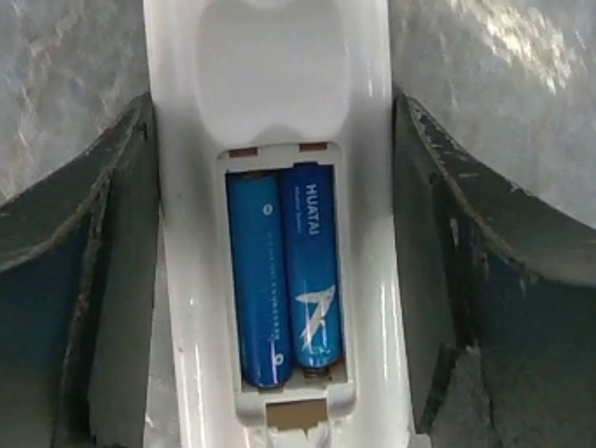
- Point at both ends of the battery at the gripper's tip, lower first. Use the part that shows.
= x=265, y=388 and x=252, y=172
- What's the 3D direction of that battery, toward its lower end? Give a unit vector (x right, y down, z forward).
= [0.06, 0.96, 0.28]
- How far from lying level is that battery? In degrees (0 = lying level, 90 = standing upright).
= 5°
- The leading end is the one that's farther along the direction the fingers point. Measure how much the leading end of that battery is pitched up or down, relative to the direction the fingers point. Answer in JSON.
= {"direction": "up", "degrees": 41}
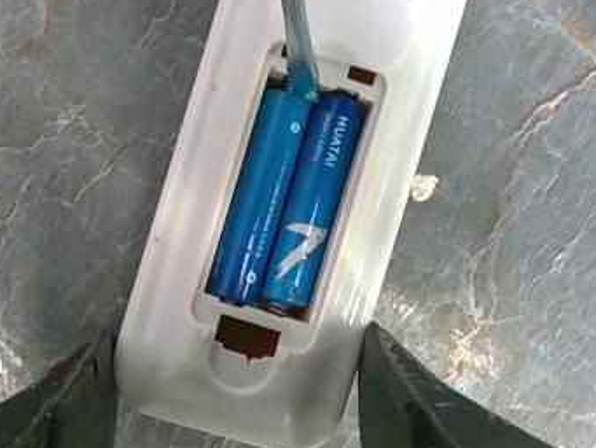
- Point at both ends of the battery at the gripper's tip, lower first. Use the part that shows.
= x=230, y=302 and x=289, y=92
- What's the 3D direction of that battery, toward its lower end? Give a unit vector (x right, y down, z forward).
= [-0.27, 0.96, -0.03]
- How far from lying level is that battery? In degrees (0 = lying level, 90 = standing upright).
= 0°
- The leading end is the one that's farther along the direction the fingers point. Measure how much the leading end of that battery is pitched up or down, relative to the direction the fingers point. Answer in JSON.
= {"direction": "up", "degrees": 43}
